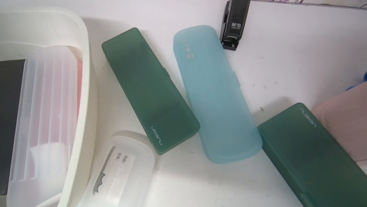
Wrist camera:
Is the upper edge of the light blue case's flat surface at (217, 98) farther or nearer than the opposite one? Farther.
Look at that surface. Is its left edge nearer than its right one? Yes.
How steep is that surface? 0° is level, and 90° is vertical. 1 degree.
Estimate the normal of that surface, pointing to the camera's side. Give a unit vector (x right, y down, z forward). [0.14, -0.44, -0.88]
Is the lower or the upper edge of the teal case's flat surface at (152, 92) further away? Upper.
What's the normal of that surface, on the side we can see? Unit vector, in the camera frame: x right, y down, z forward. [0.15, -0.46, -0.87]
